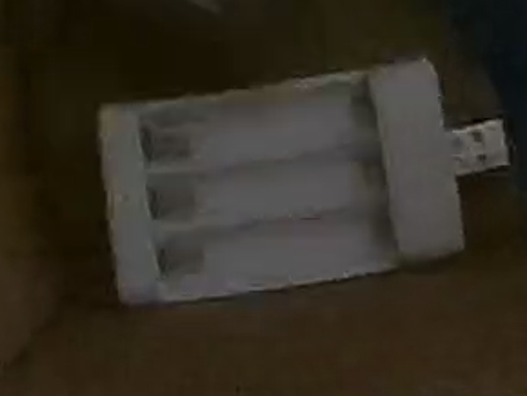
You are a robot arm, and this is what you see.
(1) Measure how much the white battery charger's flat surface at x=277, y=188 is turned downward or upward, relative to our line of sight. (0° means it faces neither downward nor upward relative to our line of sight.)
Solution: downward by 6°
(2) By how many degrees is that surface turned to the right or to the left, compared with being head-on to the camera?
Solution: to the right by 4°
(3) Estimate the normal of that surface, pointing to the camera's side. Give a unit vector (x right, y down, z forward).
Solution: (0.05, 0.11, -0.99)
